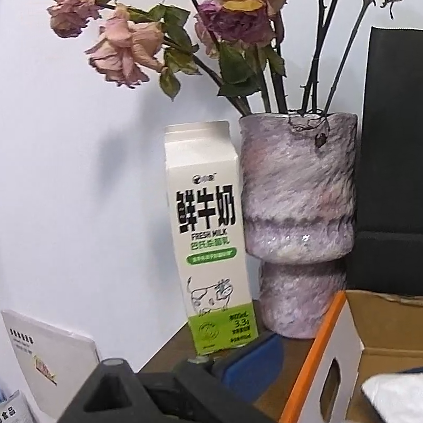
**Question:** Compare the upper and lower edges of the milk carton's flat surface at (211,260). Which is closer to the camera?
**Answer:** Upper

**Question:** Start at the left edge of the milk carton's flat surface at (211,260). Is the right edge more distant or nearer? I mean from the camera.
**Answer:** More distant

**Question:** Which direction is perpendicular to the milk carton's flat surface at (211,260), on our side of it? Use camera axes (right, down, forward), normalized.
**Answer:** (0.14, 0.18, -0.97)

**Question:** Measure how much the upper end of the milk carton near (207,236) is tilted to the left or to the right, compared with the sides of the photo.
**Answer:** Left by 7°

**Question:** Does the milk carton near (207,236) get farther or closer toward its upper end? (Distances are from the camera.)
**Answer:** Closer

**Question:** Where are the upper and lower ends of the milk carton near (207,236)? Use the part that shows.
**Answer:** (199,122) and (228,349)

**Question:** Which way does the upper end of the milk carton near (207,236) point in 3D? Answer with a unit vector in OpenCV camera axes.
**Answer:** (-0.11, -0.98, -0.17)

